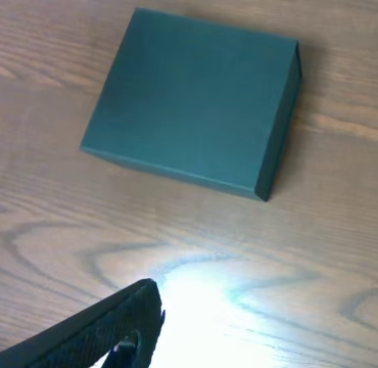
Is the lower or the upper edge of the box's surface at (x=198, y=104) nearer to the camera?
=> lower
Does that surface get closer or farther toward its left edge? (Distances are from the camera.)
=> farther
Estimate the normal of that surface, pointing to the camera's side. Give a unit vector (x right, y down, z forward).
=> (-0.38, -0.18, -0.91)
